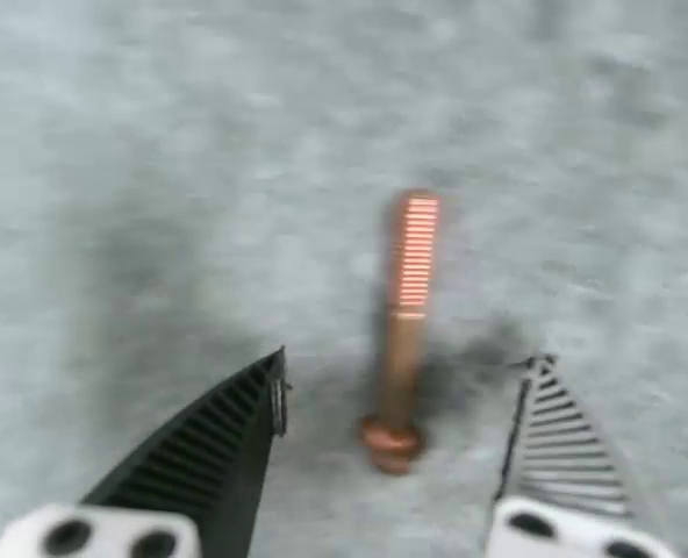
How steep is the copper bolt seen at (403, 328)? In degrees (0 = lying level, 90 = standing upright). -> 4°
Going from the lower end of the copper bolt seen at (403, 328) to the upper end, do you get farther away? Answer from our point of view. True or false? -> false
